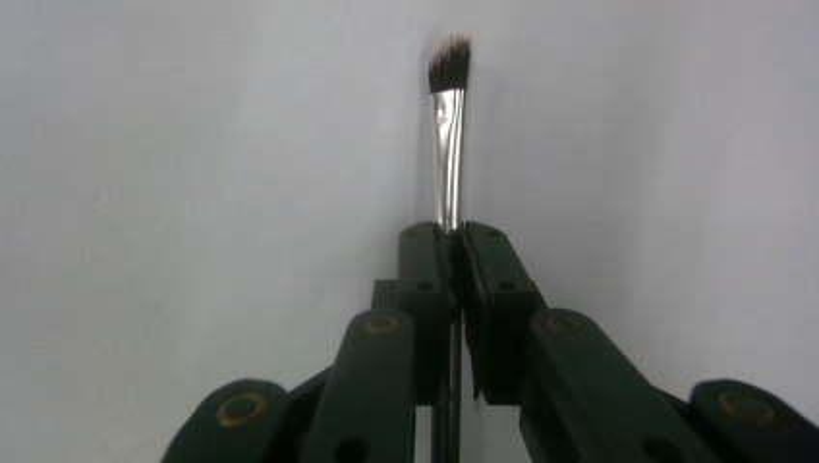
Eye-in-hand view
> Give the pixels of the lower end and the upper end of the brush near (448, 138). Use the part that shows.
(447, 232) and (450, 35)
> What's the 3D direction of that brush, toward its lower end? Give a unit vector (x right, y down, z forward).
x=-0.01, y=1.00, z=0.08
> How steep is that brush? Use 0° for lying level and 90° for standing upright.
3°
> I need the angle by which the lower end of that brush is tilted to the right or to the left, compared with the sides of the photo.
left by 1°
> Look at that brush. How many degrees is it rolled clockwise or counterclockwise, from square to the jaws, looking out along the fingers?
0°
